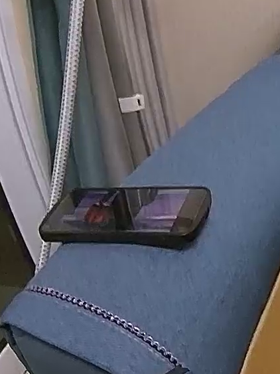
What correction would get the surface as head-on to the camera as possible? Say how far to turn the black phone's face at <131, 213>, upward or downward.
turn it down by 57 deg
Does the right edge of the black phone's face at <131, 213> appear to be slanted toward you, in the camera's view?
yes
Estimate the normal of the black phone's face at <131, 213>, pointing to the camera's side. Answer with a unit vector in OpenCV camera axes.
(-0.21, -0.85, -0.49)
